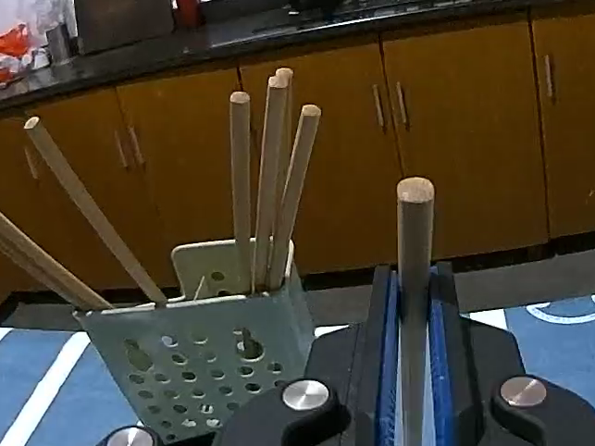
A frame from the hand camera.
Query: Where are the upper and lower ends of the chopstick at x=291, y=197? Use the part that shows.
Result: x=313, y=104 and x=271, y=290
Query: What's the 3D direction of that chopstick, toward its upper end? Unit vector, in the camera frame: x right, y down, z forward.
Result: [0.16, -0.64, -0.75]
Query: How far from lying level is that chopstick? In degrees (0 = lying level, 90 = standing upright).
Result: 57°
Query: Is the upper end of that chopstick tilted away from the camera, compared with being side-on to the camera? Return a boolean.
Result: false
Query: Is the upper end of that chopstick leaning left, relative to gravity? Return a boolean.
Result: false
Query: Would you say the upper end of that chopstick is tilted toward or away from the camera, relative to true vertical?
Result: toward
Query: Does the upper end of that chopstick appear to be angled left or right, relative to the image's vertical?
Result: right
